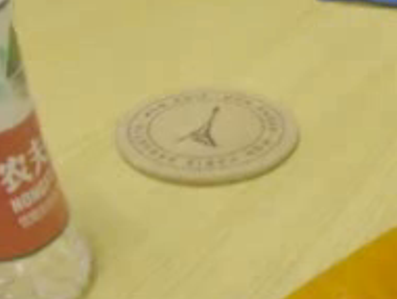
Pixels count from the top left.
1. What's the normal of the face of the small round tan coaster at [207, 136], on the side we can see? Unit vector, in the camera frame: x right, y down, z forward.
(-0.12, -0.82, -0.56)
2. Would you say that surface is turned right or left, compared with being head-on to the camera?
left
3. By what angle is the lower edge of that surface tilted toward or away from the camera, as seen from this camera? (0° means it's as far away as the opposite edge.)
toward by 57 deg
